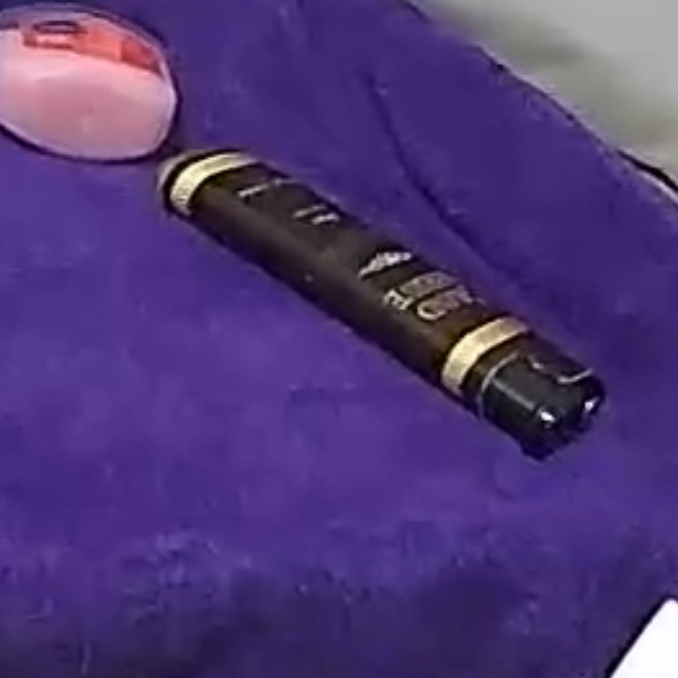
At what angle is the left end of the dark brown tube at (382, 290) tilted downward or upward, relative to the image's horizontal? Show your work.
Ends: left (172, 160); right (583, 432)
Result: 33 degrees upward
